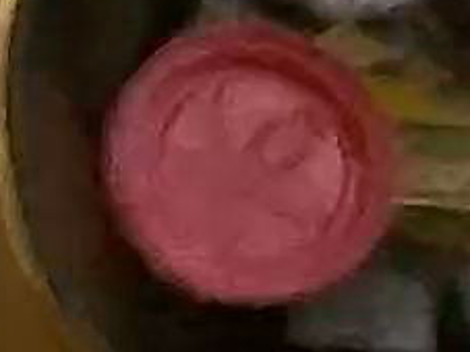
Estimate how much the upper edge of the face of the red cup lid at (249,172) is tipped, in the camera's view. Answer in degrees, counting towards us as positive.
0
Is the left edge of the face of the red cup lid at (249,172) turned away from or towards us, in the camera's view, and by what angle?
towards by 4 degrees
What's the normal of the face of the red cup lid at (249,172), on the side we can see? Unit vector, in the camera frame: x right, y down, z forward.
[0.05, 0.00, -1.00]
